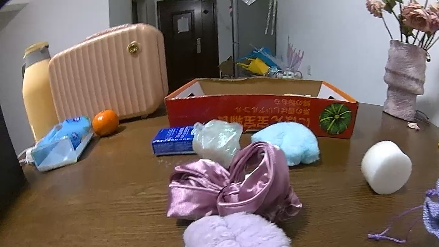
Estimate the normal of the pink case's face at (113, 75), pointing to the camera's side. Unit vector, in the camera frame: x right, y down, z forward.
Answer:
(0.06, 0.32, -0.95)
